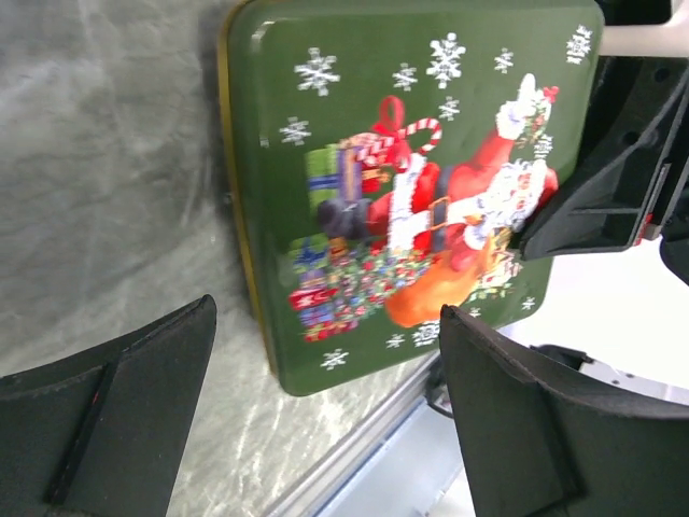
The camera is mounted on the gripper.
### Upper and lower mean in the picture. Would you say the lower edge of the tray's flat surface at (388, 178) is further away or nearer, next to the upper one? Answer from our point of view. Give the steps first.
Normal (right, down, forward): [0.43, 0.44, -0.79]
Result: further away

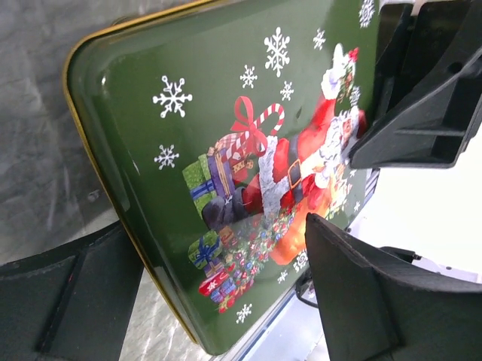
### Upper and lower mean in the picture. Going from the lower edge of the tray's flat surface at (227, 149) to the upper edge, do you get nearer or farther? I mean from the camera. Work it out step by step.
Normal (right, down, forward): [0.66, 0.32, -0.67]
Result: nearer

